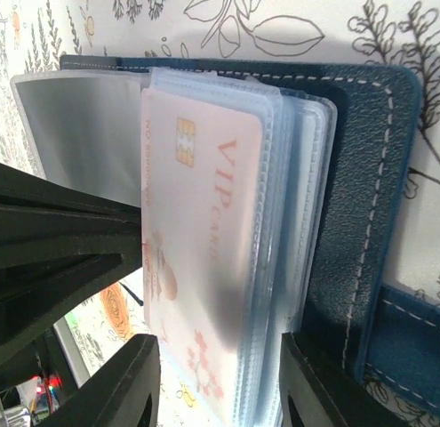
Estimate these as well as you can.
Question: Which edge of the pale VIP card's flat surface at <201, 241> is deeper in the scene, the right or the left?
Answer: The left edge

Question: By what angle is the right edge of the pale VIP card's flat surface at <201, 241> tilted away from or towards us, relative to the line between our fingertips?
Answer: 51 deg towards us

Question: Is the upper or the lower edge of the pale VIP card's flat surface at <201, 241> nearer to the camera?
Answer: The upper edge

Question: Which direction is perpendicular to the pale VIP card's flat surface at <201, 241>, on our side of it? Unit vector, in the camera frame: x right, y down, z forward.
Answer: [-0.80, 0.19, -0.57]

